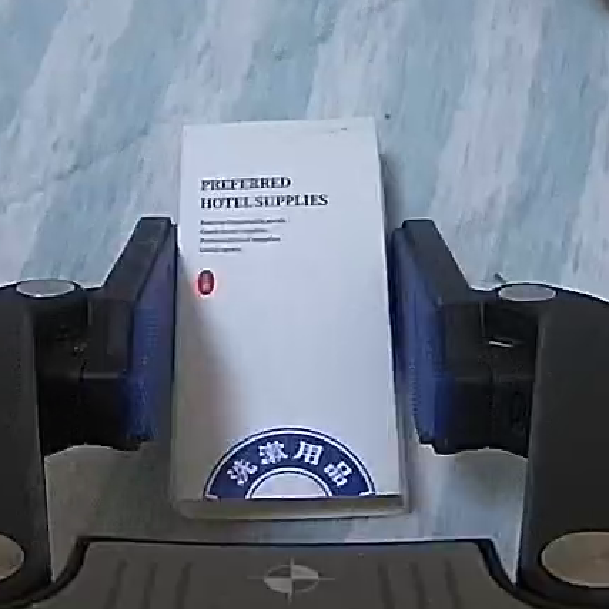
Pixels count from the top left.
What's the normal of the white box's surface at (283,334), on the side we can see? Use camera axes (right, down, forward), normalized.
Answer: (-0.03, -0.33, -0.94)
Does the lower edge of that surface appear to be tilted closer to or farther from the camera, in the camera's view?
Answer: closer
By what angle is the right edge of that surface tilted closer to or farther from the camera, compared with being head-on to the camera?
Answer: 3 deg closer
